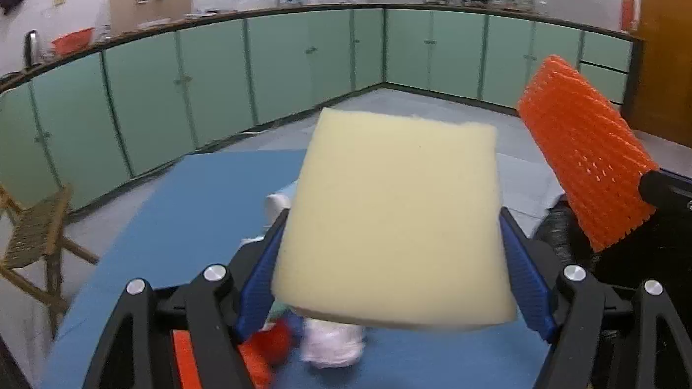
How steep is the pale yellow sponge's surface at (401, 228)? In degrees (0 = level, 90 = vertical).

26°

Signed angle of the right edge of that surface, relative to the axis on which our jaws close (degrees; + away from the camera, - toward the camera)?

4

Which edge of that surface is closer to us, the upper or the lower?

the lower edge

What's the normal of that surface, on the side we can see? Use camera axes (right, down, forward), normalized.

(-0.05, -0.49, -0.87)

